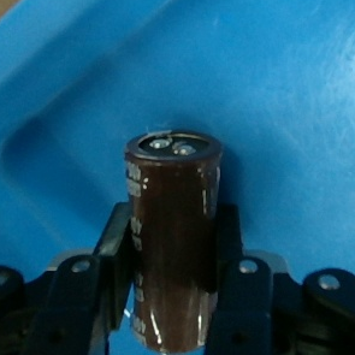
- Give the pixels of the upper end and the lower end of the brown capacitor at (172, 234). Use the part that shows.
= (171, 131) and (172, 352)
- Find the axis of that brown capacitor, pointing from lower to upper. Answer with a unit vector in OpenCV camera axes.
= [0.00, -0.92, -0.39]
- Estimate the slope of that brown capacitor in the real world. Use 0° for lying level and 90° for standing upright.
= 1 deg
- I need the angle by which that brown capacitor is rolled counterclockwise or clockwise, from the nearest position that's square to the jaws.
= Clockwise by 2 deg
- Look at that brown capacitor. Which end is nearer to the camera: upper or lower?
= Upper
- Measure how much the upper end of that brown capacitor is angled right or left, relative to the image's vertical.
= 0 deg
